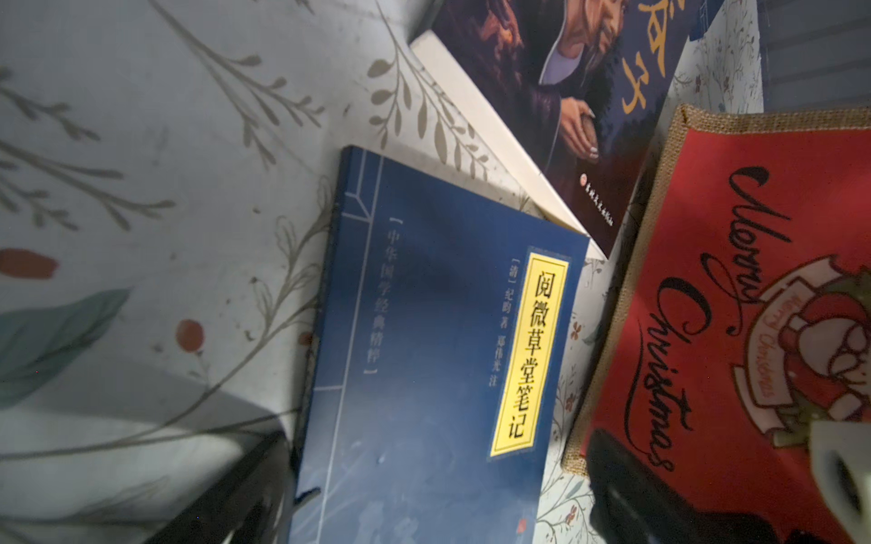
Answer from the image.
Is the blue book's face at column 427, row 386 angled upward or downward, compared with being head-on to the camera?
down
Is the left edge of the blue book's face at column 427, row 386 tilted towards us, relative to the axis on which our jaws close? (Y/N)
Y
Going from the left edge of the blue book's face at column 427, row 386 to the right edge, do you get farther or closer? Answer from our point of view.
farther
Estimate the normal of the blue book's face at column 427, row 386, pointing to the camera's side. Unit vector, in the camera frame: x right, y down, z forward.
[0.53, 0.14, -0.83]
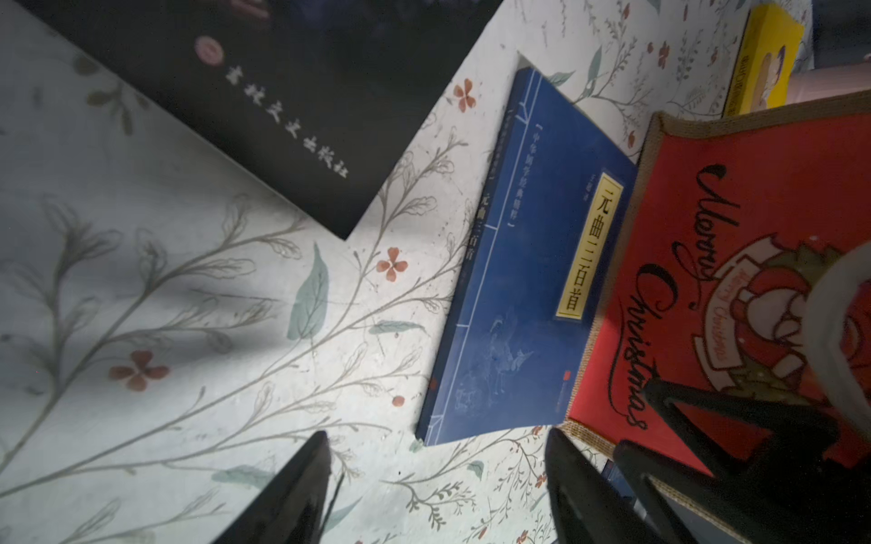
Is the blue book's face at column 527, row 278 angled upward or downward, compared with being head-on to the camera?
down
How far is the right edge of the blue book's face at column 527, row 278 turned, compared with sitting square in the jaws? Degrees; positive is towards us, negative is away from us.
-33
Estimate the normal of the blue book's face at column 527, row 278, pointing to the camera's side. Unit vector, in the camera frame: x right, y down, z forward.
[0.54, 0.26, -0.80]
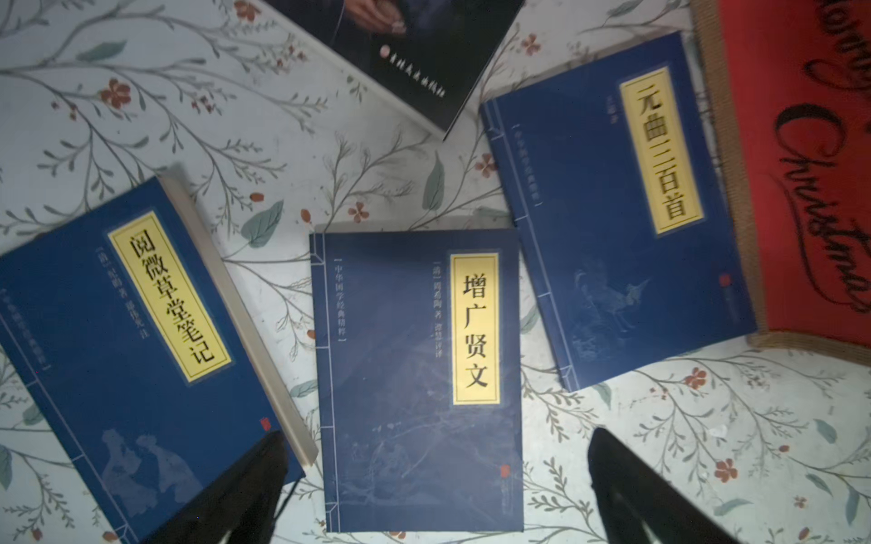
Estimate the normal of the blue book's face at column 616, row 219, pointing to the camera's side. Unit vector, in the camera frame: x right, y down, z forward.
[0.01, 0.08, -1.00]
